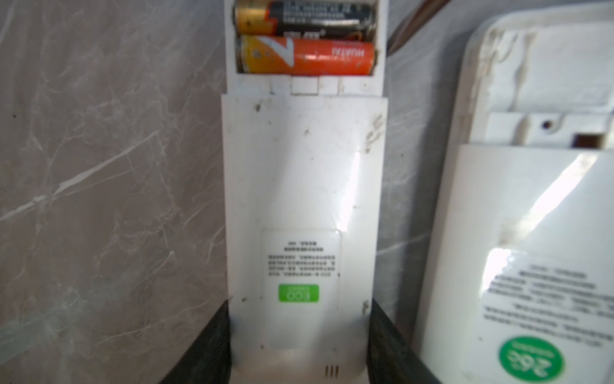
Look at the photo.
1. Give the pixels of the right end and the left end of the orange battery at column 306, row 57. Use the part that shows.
column 375, row 60 and column 236, row 54
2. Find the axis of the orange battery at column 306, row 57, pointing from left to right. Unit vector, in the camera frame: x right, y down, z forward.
(1.00, 0.03, 0.05)
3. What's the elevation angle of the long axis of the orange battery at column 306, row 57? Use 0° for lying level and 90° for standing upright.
21 degrees
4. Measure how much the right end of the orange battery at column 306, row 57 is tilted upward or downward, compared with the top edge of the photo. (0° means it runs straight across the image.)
down by 2 degrees
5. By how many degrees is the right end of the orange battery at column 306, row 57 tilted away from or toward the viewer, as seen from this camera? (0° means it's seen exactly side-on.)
away by 1 degree
